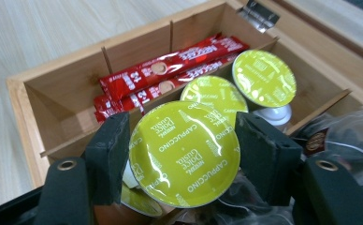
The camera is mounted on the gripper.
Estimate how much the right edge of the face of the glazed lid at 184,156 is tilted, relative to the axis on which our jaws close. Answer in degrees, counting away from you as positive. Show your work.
Normal (right, down, forward): (0.04, -0.36, -0.93)
Line between the fingertips: (1.00, 0.01, 0.09)
Result: -3
